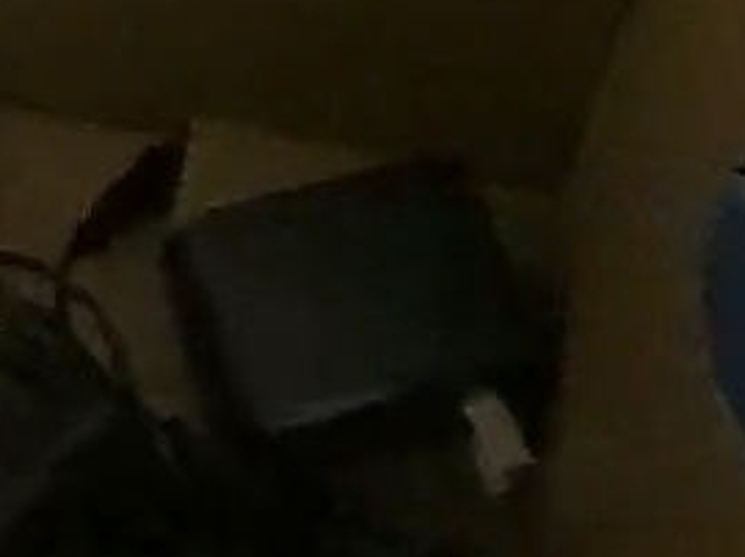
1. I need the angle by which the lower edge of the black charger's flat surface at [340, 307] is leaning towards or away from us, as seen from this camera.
24 deg towards
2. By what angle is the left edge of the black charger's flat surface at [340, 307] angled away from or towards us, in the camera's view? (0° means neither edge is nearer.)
8 deg towards
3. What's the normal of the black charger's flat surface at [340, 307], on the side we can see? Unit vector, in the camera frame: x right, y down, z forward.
(0.14, -0.42, -0.90)
